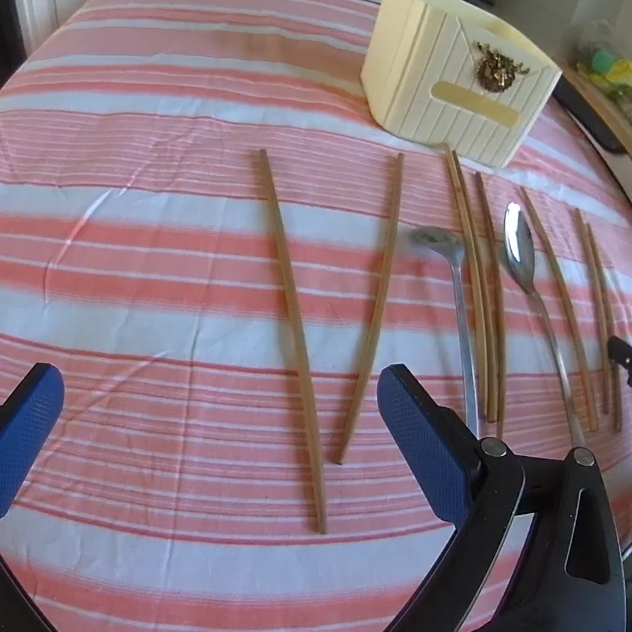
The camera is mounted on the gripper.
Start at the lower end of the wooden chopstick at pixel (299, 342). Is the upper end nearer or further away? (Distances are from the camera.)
Further away.
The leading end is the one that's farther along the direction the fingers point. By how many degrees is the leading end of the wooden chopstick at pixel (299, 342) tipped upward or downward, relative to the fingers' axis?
41 degrees up.
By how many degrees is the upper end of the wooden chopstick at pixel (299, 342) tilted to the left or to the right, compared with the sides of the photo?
9 degrees left.
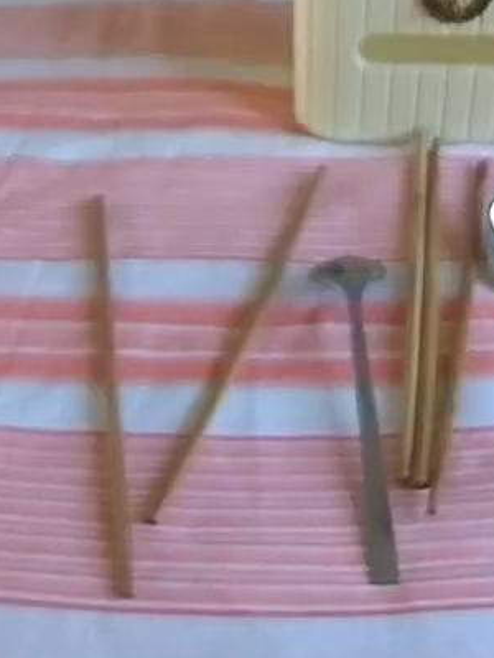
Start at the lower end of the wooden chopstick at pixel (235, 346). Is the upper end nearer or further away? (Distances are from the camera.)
Further away.
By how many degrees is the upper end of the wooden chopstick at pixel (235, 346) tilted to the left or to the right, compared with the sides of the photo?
26 degrees right.
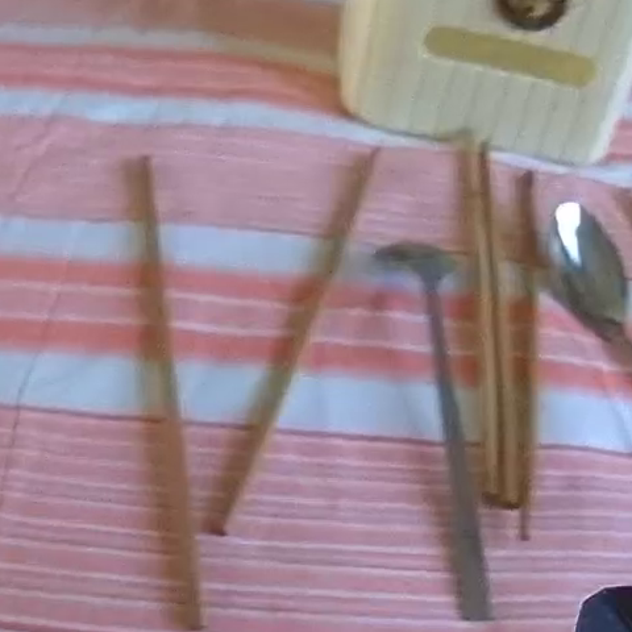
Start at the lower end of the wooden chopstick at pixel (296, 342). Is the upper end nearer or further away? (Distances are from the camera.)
Further away.
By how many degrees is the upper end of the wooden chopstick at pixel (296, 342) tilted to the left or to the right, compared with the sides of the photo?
22 degrees right.
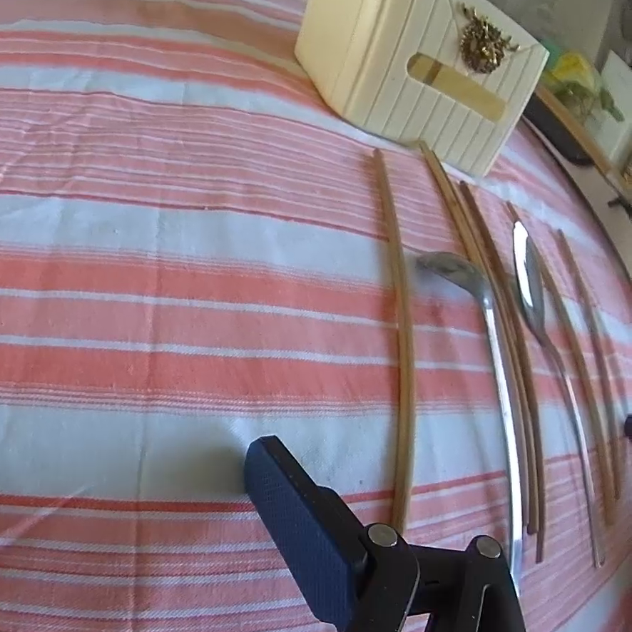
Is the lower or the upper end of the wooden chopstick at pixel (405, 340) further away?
Upper.
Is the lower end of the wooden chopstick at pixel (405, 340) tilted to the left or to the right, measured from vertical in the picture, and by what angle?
3 degrees right.
